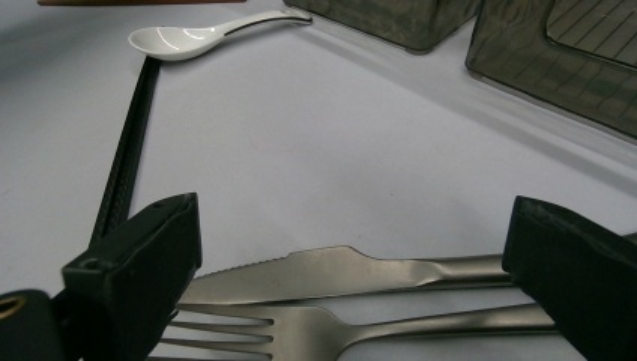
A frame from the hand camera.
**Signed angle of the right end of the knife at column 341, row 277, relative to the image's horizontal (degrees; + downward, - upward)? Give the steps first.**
Ends: right column 507, row 267; left column 181, row 285
Result: -3

